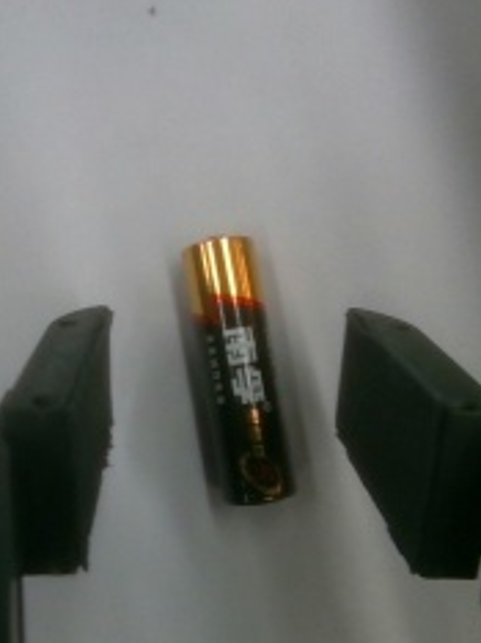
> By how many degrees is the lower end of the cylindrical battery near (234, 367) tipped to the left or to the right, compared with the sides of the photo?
7° to the right
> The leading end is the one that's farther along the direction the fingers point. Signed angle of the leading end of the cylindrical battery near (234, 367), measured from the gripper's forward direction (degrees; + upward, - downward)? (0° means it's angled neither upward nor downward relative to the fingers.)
66
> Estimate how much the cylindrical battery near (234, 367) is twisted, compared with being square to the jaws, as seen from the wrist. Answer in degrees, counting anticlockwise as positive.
7
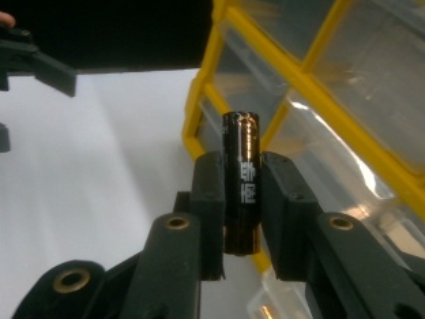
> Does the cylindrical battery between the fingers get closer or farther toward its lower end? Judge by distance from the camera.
closer
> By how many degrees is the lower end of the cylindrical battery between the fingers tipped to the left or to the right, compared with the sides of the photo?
0°
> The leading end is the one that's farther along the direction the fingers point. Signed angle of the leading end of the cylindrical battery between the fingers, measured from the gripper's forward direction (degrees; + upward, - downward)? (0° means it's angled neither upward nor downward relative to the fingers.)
57
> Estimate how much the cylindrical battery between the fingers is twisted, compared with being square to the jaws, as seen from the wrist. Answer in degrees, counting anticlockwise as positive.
-2
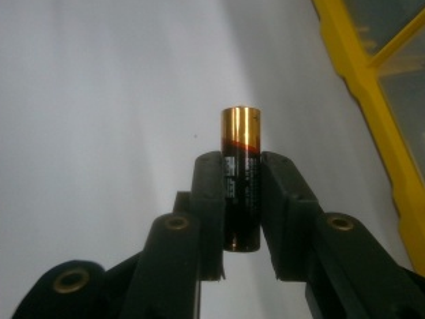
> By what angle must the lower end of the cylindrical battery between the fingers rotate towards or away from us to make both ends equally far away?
turn it 5° towards us
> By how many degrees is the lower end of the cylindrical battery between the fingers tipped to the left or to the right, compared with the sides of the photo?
1° to the left
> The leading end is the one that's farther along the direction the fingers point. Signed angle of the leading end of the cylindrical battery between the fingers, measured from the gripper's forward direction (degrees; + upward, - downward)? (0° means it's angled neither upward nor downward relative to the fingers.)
72
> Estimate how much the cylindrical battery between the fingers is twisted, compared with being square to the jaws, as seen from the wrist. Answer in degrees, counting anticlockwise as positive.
0
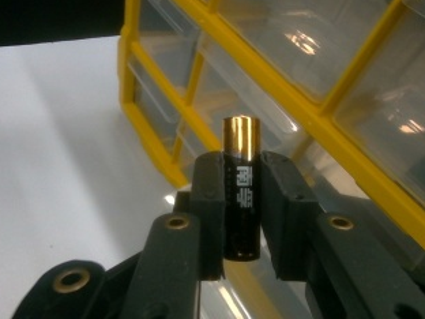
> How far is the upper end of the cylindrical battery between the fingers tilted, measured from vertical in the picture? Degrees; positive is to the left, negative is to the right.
1
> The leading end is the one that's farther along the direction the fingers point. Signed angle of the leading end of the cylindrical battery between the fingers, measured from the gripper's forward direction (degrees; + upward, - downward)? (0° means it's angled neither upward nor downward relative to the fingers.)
63
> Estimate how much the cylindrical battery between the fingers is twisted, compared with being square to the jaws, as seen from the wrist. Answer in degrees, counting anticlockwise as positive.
0
